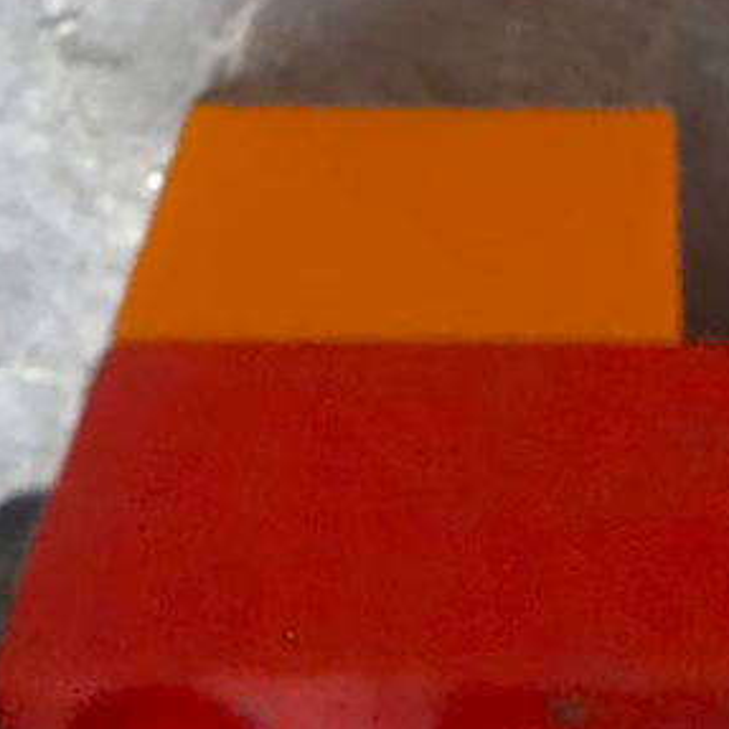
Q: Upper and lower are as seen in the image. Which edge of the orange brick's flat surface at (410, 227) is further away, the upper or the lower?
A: Upper
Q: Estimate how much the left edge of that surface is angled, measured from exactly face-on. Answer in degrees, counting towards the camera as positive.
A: -4
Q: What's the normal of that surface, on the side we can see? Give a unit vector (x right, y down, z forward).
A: (-0.07, -0.59, -0.80)
